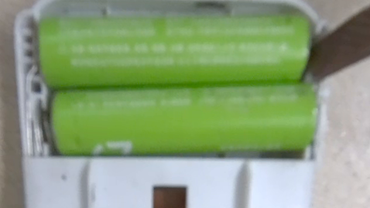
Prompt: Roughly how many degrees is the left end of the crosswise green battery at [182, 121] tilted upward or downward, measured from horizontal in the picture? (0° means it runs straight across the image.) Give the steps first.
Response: Ends: left [51, 125]; right [317, 117]
Result: down by 2 degrees

